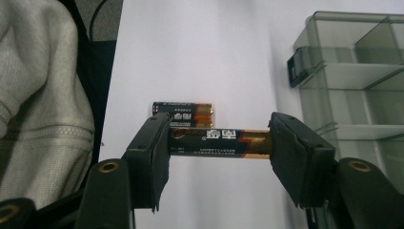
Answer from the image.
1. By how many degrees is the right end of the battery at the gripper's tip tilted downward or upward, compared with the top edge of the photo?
2 degrees downward
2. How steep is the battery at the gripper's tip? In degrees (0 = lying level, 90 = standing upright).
4 degrees
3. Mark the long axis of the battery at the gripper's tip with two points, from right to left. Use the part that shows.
271,145 and 168,141
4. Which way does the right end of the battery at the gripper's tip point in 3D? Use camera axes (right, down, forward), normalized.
[1.00, 0.02, -0.05]
